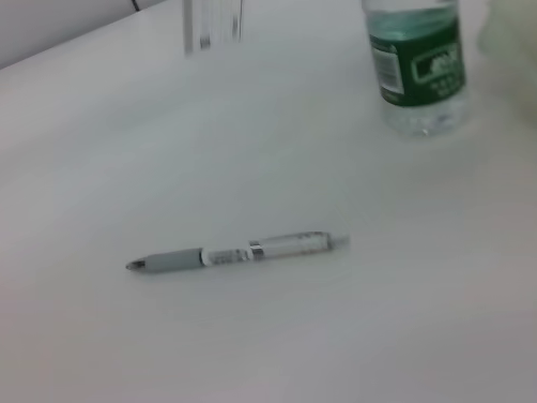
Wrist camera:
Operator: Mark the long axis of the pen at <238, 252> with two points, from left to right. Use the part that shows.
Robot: <126, 269> and <347, 237>
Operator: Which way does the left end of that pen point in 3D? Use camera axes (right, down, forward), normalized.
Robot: [-0.96, 0.15, 0.24]
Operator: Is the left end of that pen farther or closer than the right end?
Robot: farther
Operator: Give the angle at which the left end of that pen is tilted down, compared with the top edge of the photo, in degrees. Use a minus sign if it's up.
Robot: 8
